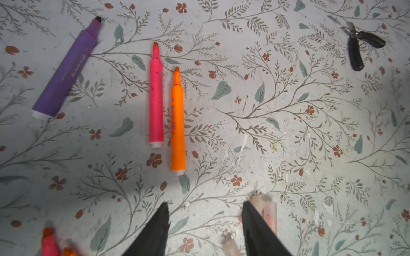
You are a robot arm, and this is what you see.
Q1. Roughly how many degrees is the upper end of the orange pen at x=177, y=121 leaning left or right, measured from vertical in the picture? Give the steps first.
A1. Ends: upper x=176, y=66; lower x=178, y=175
Result: Left by 1 degree

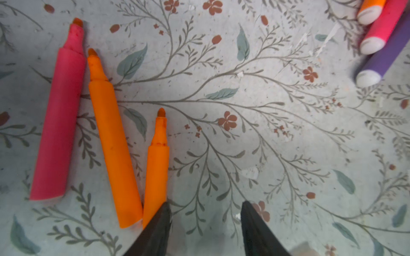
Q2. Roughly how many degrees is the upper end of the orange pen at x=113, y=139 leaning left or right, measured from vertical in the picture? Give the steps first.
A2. Ends: upper x=92, y=48; lower x=133, y=223
Result: Left by 13 degrees

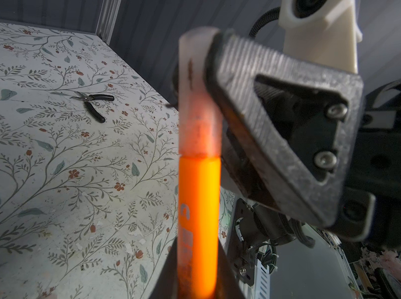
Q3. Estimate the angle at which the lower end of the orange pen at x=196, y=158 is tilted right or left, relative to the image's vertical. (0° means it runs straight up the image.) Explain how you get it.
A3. Ends: lower x=202, y=298; upper x=191, y=27
Result: Right by 2 degrees

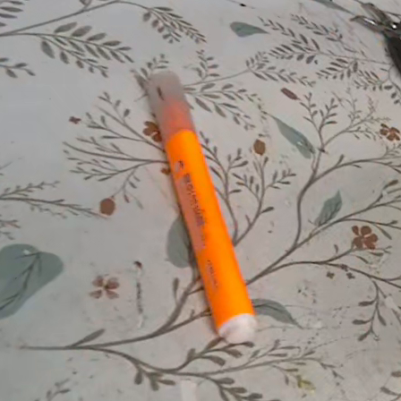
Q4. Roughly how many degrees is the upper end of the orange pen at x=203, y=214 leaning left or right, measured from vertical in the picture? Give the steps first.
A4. Ends: upper x=158, y=72; lower x=243, y=343
Result: Left by 17 degrees

